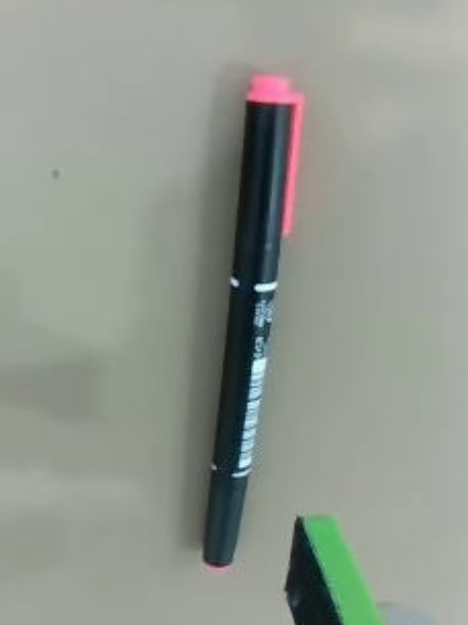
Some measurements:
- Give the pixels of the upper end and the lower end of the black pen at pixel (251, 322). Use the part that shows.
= (277, 76) and (213, 567)
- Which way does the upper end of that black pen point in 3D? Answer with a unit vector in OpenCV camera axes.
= x=0.11, y=-0.94, z=-0.33
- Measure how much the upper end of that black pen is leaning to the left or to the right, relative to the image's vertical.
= right by 7°
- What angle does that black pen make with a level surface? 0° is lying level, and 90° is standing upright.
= 0°
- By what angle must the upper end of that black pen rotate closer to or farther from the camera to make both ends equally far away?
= turn it farther from the camera by 22°
